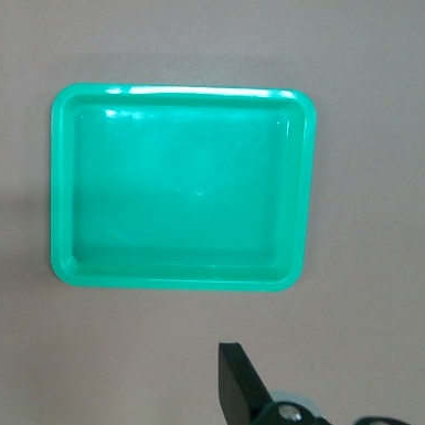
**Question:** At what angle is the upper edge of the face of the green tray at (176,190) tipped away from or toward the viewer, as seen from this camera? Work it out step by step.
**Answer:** Normal (right, down, forward): (0.18, 0.19, -0.97)
Result: 8 deg toward the viewer

